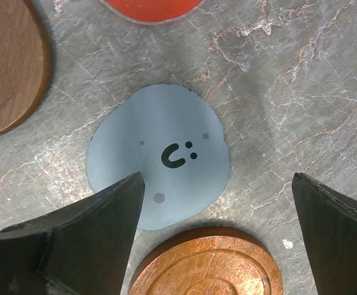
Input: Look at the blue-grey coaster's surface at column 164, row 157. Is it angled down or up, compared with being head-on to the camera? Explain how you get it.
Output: Normal (right, down, forward): [0.06, 0.25, -0.97]
Result: down
